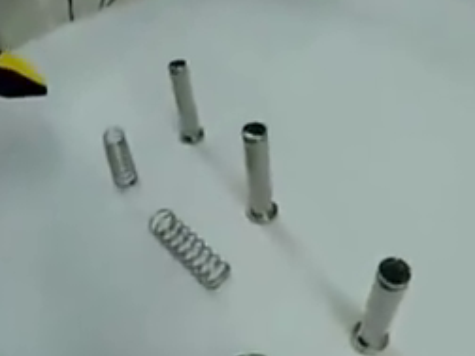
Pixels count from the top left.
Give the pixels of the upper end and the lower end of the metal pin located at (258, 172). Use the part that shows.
(254, 122) and (262, 223)
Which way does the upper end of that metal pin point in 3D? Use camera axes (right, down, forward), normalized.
(-0.10, -0.71, -0.70)
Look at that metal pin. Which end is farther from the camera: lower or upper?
lower
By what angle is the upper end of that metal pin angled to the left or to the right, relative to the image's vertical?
4 degrees left
